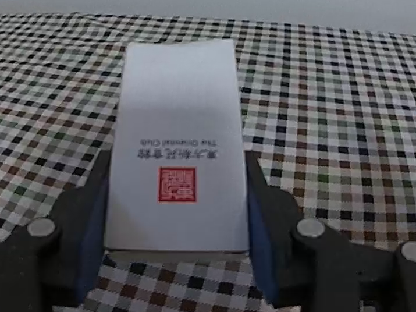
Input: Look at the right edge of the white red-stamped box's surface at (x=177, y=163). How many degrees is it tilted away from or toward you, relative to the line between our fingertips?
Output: toward me by 4 degrees
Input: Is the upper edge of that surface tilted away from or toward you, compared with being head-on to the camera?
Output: away from me
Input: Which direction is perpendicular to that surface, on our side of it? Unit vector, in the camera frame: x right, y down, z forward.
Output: [0.01, -0.39, -0.92]
